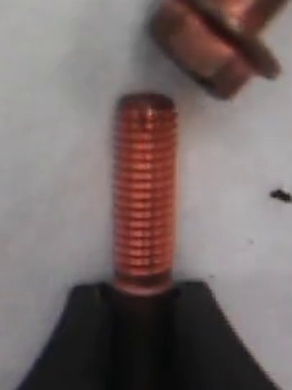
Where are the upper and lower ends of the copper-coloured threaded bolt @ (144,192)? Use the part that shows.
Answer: (145,94) and (142,294)
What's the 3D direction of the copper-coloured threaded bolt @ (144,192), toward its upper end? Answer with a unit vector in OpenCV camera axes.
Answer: x=0.02, y=-0.92, z=-0.38
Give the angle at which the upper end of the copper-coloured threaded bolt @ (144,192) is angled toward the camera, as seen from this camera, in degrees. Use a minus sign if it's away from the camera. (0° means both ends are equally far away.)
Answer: 23
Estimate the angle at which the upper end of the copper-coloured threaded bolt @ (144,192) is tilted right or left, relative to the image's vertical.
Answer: right by 1°
